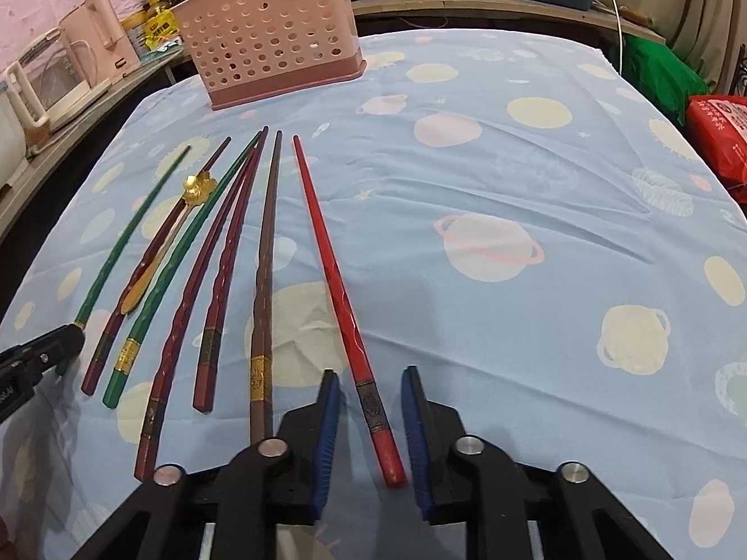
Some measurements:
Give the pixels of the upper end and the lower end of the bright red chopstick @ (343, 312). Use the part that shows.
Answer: (294, 135) and (398, 487)
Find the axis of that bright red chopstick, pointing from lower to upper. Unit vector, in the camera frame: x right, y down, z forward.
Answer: (-0.28, -0.74, 0.62)
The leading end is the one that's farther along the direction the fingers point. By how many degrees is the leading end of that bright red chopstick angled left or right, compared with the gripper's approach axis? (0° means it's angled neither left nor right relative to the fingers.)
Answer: Left by 20 degrees
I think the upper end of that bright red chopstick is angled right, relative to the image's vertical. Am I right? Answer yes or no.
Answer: No
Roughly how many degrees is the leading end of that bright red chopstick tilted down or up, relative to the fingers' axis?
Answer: Up by 38 degrees
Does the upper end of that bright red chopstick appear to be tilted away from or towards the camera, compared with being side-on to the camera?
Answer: Away from the camera
